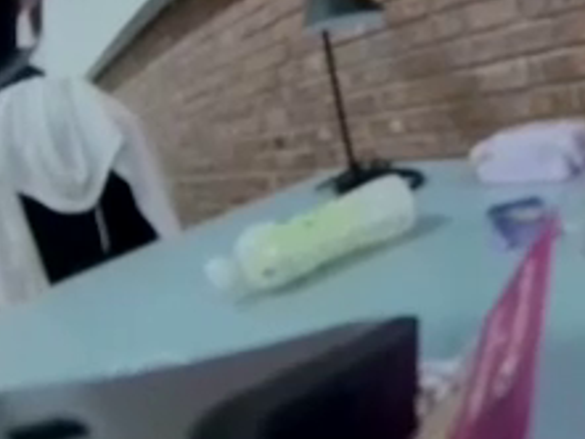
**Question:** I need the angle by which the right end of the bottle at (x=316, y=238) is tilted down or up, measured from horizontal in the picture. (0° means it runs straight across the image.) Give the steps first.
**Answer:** Ends: right (x=413, y=195); left (x=211, y=283)
Result: 23° up.

